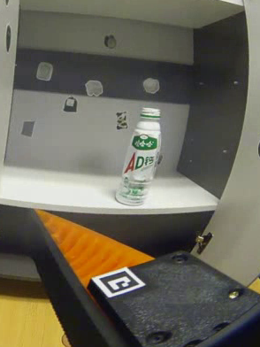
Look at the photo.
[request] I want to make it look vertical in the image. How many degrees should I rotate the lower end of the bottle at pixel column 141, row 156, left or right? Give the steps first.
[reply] Ends: lower column 127, row 204; upper column 151, row 108
Result: Turn it 14° right
